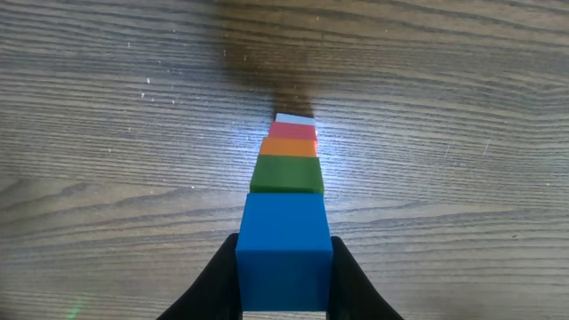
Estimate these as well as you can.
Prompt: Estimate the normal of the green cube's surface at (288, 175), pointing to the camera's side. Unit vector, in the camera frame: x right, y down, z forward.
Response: [0.02, -0.90, -0.44]

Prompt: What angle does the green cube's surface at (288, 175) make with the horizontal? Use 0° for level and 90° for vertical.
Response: 88 degrees

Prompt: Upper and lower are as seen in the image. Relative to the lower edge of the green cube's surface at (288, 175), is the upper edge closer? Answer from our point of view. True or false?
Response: false

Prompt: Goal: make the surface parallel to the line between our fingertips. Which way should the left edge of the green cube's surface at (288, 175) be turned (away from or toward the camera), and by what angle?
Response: 0 degrees

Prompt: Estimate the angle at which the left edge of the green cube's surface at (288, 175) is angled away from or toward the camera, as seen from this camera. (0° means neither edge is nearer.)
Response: 3 degrees toward

